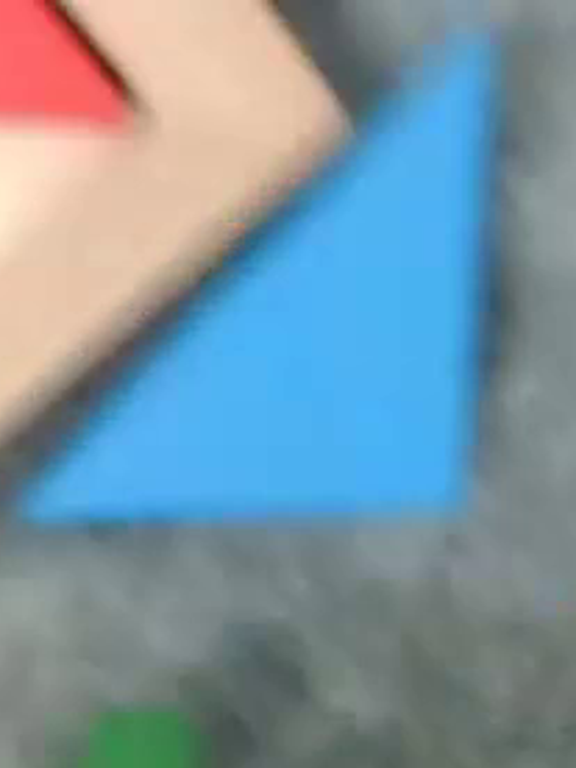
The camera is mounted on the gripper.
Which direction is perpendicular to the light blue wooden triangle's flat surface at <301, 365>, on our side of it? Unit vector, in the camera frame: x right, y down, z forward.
(0.02, 0.22, -0.98)
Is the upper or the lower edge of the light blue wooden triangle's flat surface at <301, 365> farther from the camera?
the lower edge
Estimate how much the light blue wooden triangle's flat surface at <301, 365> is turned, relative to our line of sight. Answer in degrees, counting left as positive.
-1
